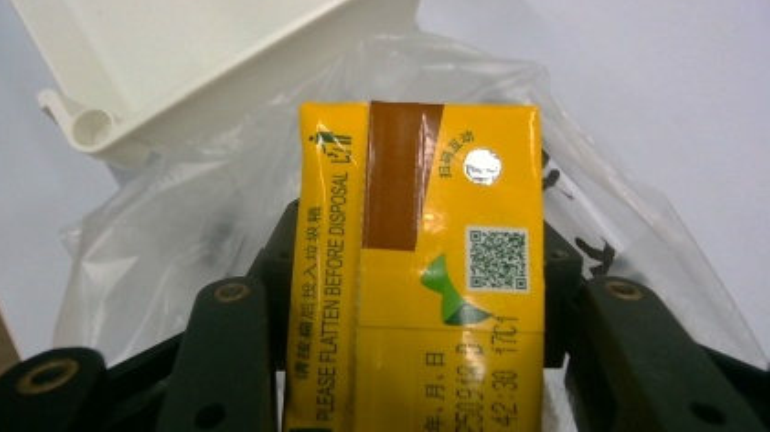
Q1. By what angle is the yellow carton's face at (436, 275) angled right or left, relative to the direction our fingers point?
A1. 3° left

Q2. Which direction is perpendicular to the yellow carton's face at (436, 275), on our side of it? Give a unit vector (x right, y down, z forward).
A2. x=-0.02, y=-0.17, z=-0.98

